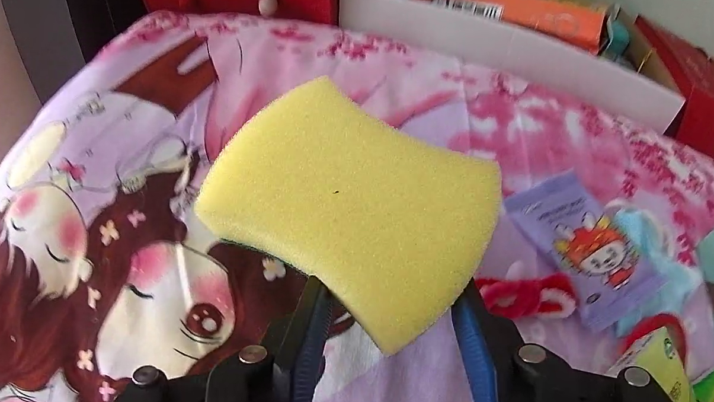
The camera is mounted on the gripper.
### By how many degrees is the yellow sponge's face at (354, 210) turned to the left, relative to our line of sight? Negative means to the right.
1

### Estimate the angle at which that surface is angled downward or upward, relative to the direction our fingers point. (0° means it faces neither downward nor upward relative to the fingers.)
upward by 43 deg

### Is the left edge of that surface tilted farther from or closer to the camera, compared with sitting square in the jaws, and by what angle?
closer to the camera by 3 deg

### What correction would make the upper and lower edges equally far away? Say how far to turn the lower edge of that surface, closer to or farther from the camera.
turn it farther from the camera by 25 deg

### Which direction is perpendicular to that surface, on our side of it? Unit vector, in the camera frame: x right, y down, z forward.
(-0.01, -0.45, -0.89)

